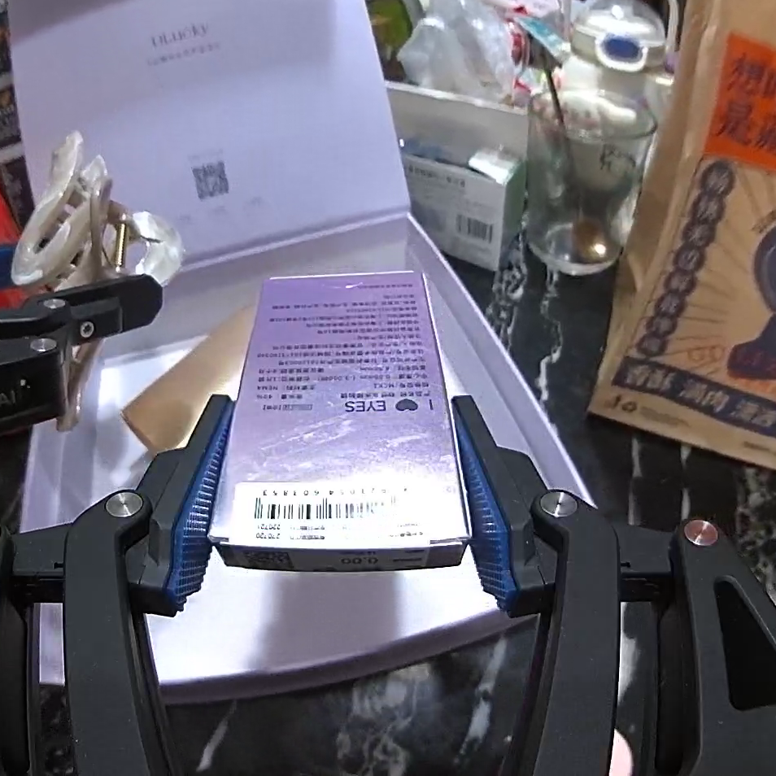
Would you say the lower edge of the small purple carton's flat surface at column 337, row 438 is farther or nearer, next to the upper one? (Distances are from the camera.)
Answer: nearer
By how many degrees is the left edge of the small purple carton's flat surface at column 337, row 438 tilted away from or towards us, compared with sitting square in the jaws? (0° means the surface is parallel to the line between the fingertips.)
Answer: away by 3°
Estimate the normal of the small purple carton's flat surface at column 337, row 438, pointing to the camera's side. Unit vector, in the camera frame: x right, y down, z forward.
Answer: [0.01, -0.68, -0.73]
